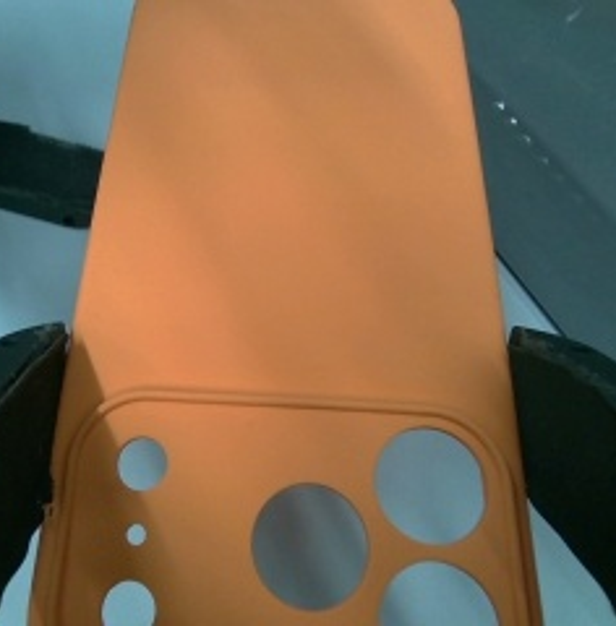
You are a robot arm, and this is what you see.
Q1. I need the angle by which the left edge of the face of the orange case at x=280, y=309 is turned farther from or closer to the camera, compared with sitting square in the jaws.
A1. Farther from the camera by 2 degrees.

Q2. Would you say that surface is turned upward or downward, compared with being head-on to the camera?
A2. Upward.

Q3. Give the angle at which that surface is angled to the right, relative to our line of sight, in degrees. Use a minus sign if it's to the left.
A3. 4

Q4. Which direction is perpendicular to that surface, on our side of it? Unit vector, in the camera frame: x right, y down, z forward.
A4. (0.10, -0.39, -0.92)

